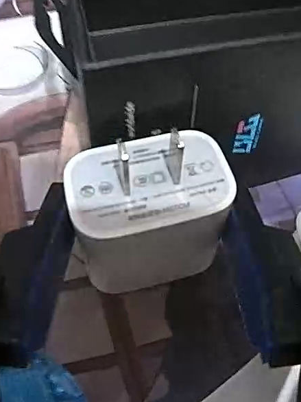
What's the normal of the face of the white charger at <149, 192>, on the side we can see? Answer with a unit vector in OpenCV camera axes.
[0.06, -0.46, -0.89]
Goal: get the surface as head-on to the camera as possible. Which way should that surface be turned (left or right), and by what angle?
turn it 4° left
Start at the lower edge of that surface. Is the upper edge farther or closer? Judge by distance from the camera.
farther
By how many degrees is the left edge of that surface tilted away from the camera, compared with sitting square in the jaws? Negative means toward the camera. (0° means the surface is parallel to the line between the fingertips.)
-2
